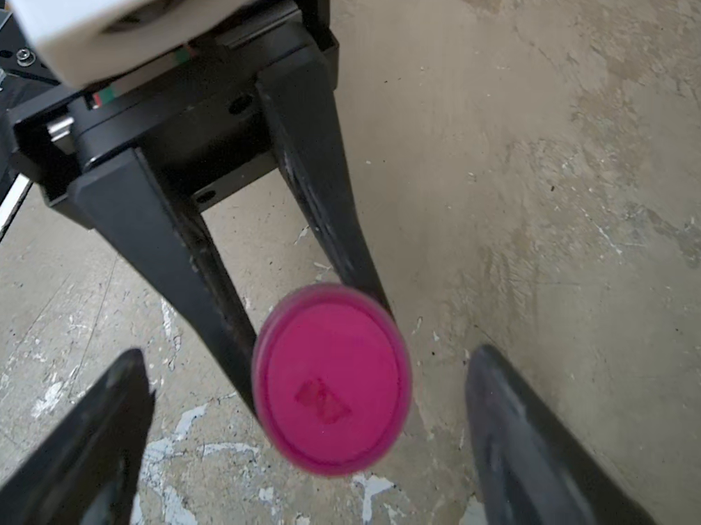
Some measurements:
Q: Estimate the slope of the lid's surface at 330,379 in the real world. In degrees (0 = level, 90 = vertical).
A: 11°
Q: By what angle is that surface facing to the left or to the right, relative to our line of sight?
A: 3° right
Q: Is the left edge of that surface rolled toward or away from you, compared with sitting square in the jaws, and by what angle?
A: 0°
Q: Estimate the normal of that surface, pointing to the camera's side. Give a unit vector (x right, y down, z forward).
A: x=0.09, y=-0.07, z=-0.99
